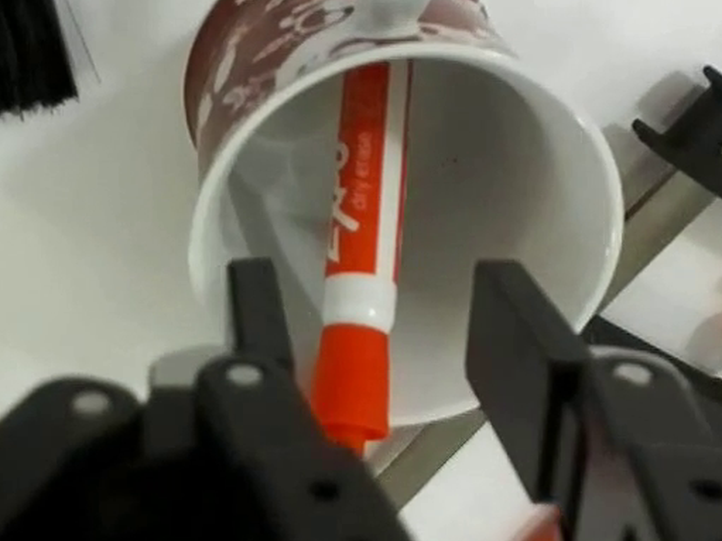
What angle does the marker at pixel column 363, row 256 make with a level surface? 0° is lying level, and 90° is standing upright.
41 deg
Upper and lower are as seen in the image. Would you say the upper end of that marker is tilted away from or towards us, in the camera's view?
away from us
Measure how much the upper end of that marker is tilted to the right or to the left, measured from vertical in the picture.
6 deg to the right
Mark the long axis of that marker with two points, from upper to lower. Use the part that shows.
column 382, row 63 and column 343, row 452
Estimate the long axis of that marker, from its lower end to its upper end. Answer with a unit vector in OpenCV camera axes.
[0.10, -0.98, 0.18]
